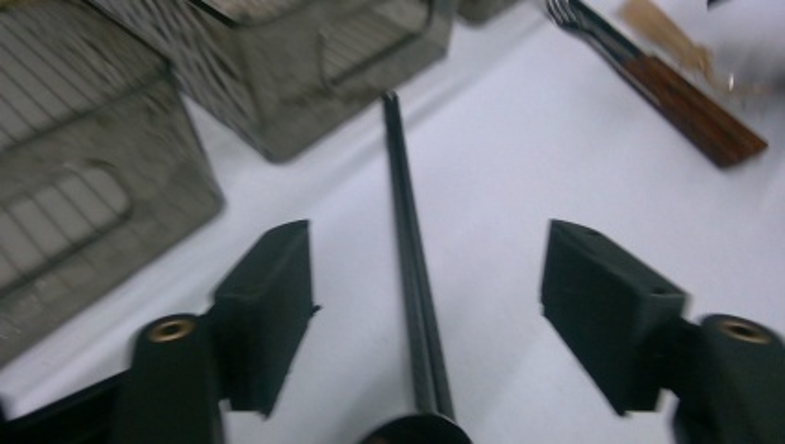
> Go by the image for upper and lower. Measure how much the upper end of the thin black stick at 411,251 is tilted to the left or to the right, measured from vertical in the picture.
8° left.
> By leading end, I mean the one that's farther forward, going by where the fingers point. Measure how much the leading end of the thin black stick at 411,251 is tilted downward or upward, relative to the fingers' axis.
40° up.
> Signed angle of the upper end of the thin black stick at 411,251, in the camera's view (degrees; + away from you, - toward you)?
33
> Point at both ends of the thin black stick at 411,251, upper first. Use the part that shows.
388,93 and 435,419
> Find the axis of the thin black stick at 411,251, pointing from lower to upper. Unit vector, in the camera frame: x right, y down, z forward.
(-0.10, -0.84, 0.54)
